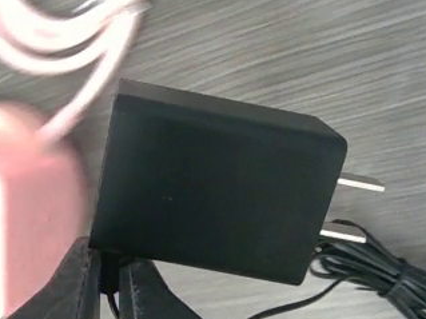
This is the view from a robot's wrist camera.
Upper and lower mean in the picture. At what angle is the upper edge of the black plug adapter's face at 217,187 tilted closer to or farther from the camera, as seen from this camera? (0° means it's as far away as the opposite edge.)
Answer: 19° closer.
